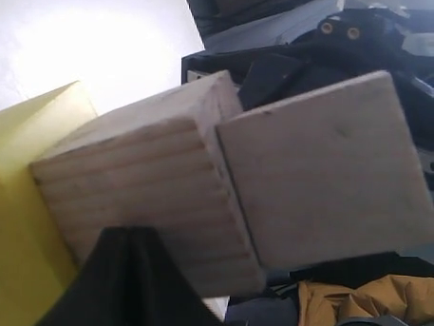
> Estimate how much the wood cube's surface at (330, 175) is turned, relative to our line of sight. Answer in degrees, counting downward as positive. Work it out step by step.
Normal (right, down, forward): [-0.18, 0.40, -0.90]
Result: 25
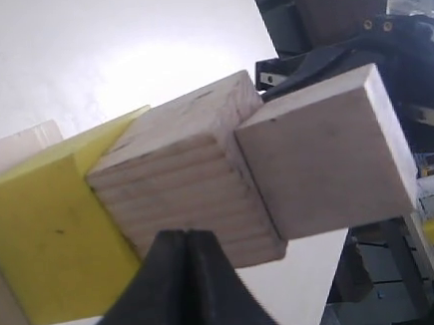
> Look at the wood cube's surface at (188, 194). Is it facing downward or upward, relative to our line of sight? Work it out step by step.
Normal (right, down, forward): [-0.25, 0.49, -0.83]
Result: Down.
